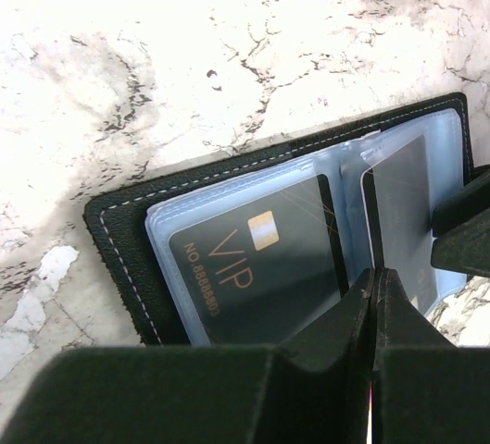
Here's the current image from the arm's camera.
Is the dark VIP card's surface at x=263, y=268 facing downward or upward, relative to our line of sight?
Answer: Down.
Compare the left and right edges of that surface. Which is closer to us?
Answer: Left.
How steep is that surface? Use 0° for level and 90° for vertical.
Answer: 3°.
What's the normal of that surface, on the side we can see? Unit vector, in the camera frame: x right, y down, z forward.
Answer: (0.46, 0.17, -0.87)
